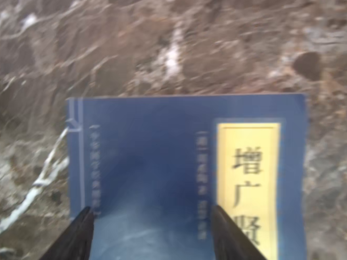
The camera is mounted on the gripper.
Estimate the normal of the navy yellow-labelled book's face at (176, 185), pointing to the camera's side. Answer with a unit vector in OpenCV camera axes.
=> (0.06, 0.15, -0.99)
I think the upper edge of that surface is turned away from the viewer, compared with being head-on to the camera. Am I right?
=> nope
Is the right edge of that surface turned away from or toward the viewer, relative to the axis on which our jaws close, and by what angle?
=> toward by 5°
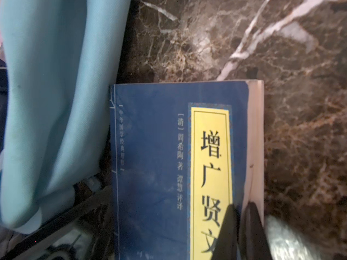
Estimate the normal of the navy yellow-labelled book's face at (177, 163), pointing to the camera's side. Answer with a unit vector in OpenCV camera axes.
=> (-0.71, 0.17, -0.68)
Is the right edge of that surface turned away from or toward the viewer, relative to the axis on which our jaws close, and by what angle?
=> toward by 27°
